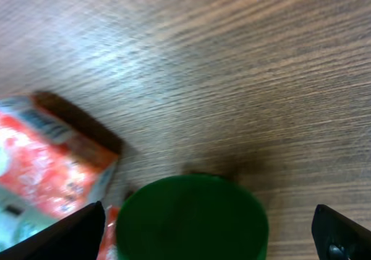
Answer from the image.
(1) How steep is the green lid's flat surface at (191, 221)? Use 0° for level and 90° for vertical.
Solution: 88°
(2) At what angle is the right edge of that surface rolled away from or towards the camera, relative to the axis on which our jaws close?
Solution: 2° away from the camera
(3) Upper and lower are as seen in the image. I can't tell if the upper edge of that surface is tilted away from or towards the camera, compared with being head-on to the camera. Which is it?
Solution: away from the camera
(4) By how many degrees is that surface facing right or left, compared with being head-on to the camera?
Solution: 0°
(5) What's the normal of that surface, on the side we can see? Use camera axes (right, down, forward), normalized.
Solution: x=0.00, y=-0.92, z=-0.39
